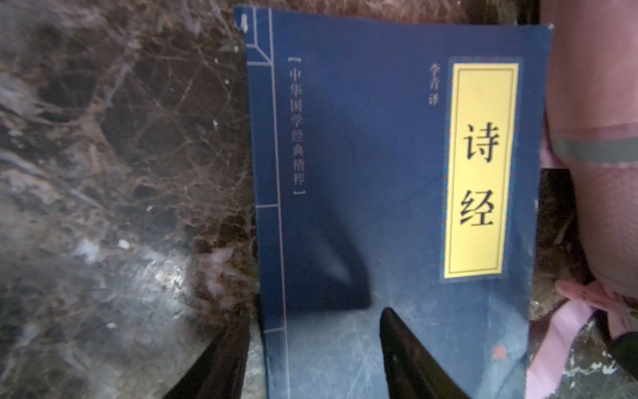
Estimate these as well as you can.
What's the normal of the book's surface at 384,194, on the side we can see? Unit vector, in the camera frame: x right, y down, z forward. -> (0.18, 0.16, -0.97)
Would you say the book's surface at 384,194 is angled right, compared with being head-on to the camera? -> Yes
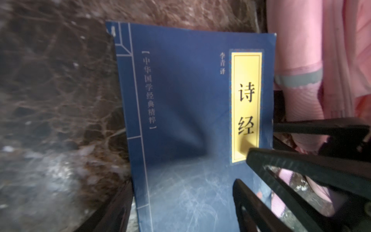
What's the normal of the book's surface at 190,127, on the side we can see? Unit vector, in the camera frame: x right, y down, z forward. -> (0.36, 0.15, -0.92)
